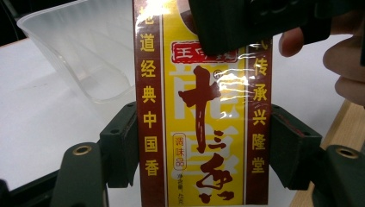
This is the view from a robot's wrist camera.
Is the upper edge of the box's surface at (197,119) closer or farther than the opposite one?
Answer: Closer
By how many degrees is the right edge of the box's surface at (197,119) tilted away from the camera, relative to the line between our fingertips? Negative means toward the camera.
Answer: -1
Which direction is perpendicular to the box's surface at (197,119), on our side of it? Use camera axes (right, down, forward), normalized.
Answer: x=-0.01, y=0.10, z=-0.99
